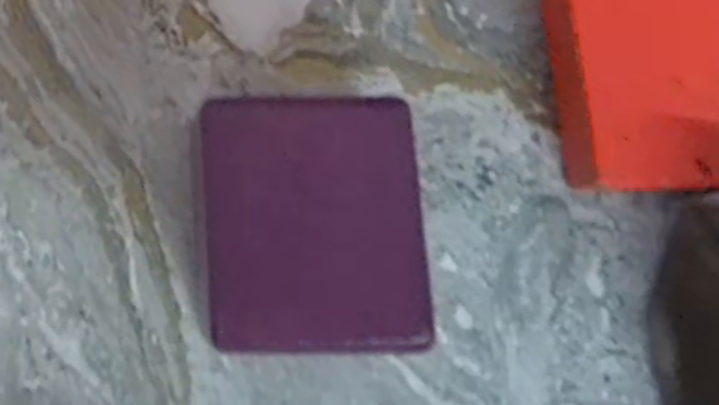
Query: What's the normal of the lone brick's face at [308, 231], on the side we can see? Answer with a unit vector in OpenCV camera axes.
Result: [0.16, -0.04, -0.99]
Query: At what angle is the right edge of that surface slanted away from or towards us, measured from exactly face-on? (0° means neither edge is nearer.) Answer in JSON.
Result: {"direction": "away", "degrees": 7}
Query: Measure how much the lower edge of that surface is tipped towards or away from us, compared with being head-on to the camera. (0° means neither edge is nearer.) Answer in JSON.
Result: {"direction": "towards", "degrees": 1}
